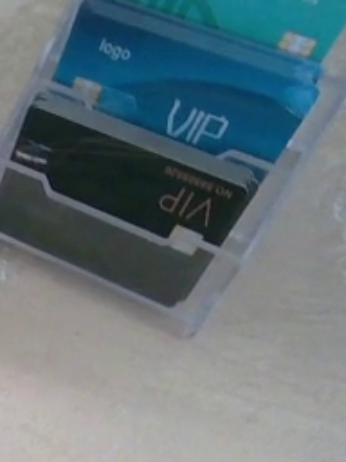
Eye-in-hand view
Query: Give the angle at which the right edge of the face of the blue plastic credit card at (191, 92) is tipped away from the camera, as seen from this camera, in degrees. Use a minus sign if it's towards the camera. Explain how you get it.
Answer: Normal (right, down, forward): [-0.11, 0.26, -0.96]
Result: -5
